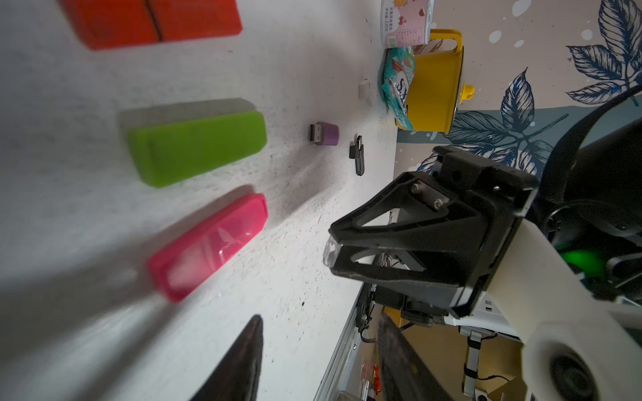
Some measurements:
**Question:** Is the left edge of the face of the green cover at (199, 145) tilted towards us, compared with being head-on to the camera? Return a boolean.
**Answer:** true

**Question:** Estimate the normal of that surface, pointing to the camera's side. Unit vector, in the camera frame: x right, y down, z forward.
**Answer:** [0.89, 0.20, -0.40]

